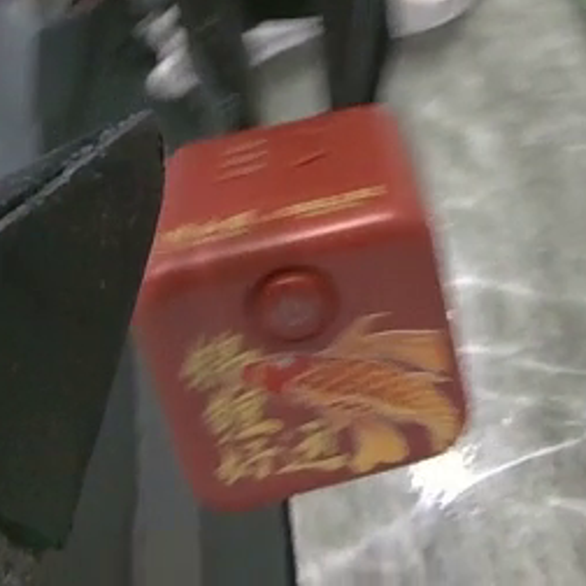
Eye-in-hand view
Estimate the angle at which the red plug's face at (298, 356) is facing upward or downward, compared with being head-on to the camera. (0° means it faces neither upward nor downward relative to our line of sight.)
Down by 35 degrees.
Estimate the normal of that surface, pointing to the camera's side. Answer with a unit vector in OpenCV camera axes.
[0.04, 0.52, -0.85]
